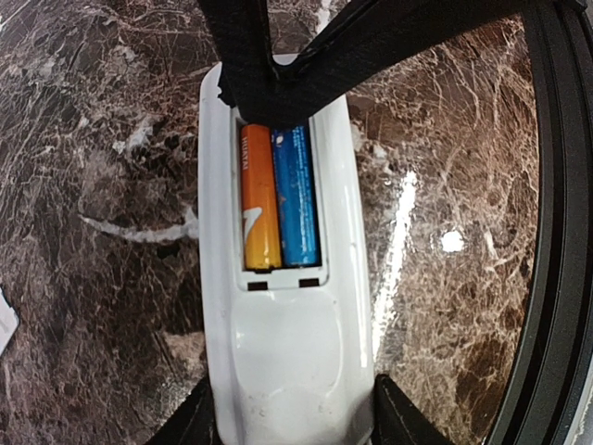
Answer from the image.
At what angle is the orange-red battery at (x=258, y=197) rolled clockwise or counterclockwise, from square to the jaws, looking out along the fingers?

6° counterclockwise

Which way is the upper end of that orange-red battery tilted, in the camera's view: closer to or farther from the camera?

farther from the camera

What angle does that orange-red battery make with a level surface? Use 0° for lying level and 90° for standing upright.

1°

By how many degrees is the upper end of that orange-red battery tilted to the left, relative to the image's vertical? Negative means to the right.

5

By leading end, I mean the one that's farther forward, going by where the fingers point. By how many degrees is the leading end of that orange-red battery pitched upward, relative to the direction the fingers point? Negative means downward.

57

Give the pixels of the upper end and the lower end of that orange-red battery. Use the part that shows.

(x=253, y=124) and (x=265, y=269)

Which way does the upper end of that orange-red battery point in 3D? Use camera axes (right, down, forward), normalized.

(-0.11, -0.98, 0.15)

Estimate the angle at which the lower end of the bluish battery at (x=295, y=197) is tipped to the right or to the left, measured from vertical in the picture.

6° to the right

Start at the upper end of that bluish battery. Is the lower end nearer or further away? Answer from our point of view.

nearer

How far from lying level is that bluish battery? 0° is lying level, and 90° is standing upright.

1°

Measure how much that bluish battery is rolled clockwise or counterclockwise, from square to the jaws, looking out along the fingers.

6° counterclockwise

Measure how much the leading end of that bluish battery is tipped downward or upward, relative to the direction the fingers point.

58° upward

